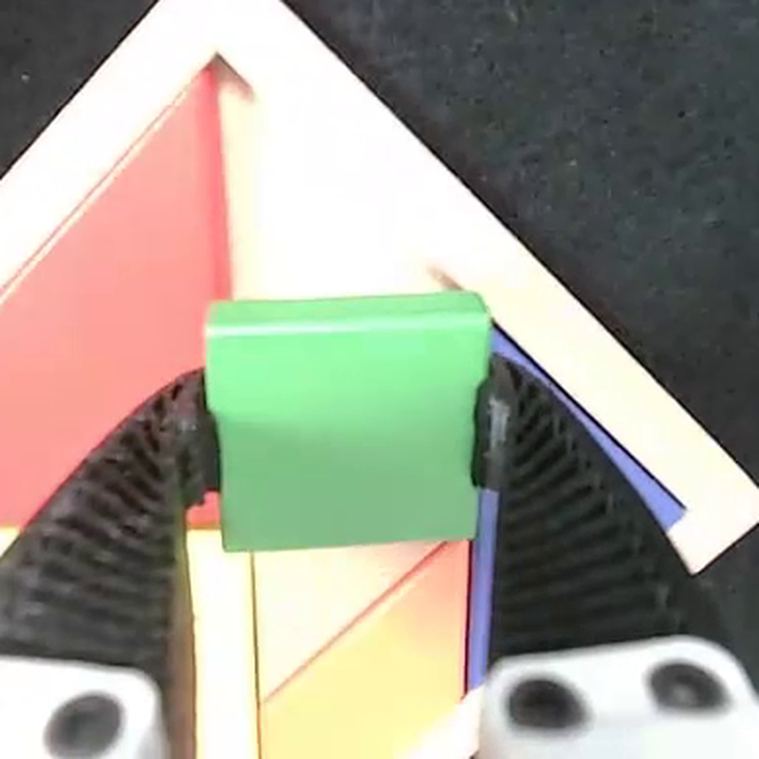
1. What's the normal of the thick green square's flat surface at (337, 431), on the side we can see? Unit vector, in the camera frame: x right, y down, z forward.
[0.11, 0.43, -0.90]
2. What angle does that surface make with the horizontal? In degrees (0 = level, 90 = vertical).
4 deg
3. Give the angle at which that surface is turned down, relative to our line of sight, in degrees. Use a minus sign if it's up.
29
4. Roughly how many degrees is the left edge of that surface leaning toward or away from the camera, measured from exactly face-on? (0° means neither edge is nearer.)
toward by 4 deg
